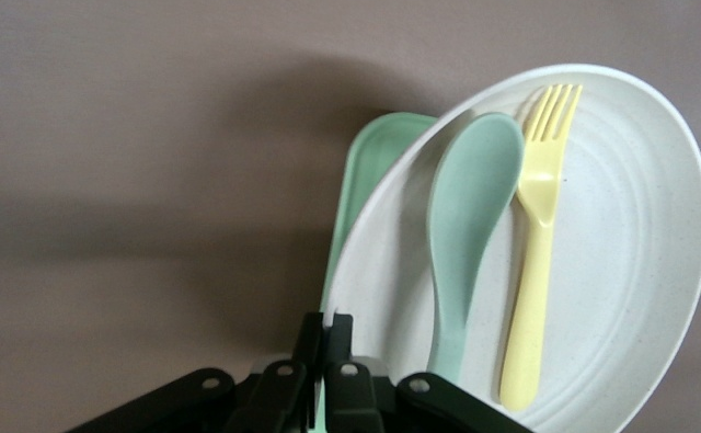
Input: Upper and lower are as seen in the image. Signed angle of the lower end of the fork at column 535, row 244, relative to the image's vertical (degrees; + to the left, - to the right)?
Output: 5
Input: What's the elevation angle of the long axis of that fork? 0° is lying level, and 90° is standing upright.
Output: 0 degrees
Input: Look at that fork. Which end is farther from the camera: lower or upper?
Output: Lower
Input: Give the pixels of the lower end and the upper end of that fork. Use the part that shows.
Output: column 520, row 412 and column 548, row 84
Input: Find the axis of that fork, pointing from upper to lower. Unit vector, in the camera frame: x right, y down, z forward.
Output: (0.05, 0.94, 0.35)
